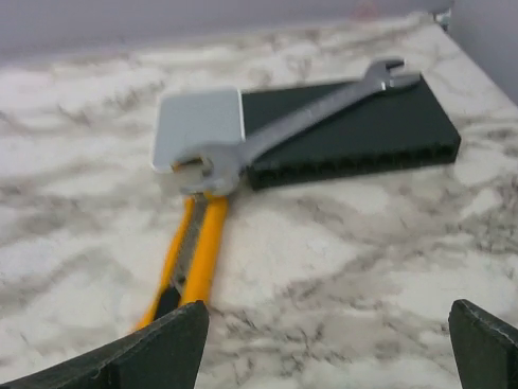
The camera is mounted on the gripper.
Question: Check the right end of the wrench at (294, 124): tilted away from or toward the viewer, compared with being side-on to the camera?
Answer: Away

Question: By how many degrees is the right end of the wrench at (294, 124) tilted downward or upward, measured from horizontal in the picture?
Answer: Up by 29 deg

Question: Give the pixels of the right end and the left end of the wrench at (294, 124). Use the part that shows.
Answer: (413, 59) and (179, 188)

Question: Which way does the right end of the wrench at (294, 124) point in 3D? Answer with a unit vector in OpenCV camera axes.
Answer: (0.79, -0.50, 0.35)

